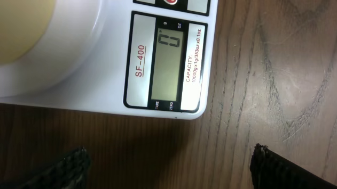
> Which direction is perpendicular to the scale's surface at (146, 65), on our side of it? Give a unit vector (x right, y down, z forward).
(0.14, 0.05, -0.99)
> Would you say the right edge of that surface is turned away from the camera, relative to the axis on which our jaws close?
Yes
